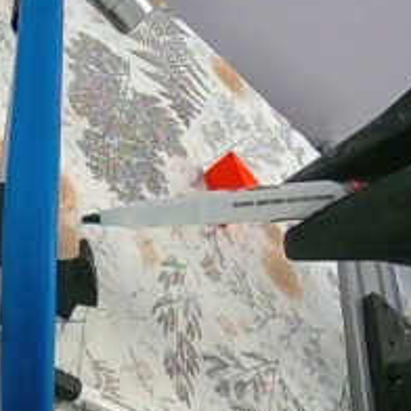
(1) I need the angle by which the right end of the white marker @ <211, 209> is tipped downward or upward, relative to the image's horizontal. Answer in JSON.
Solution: {"direction": "up", "degrees": 5}
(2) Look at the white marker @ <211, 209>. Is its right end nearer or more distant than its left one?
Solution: More distant
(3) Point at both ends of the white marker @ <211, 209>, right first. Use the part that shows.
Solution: <347, 197> and <82, 220>
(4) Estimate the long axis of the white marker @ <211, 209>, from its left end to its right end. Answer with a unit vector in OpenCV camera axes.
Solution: (0.97, -0.08, 0.21)
